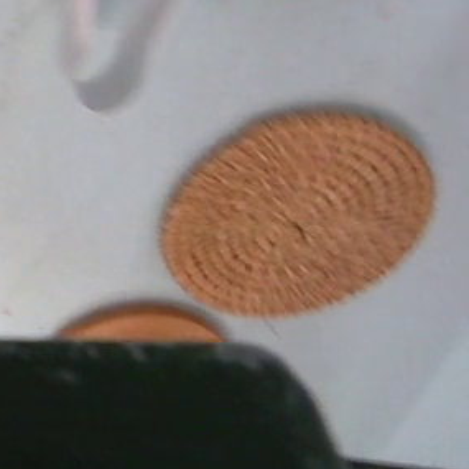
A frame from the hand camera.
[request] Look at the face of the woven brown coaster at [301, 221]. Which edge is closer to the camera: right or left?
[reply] left
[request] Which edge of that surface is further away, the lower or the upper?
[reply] lower
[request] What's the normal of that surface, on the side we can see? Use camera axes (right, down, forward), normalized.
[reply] x=0.38, y=0.58, z=-0.72
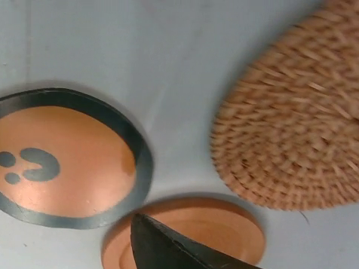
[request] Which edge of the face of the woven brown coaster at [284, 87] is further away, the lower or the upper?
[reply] lower
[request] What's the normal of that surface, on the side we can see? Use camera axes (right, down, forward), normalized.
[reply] x=0.22, y=0.55, z=-0.80
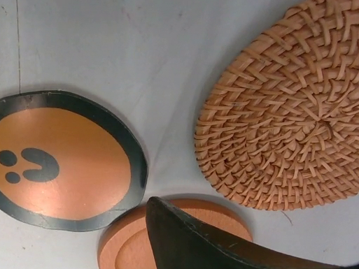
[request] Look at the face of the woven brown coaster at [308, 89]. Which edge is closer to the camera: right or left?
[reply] left
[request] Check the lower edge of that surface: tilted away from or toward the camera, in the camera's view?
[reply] away
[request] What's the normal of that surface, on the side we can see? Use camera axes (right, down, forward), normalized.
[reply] x=0.23, y=0.49, z=-0.84
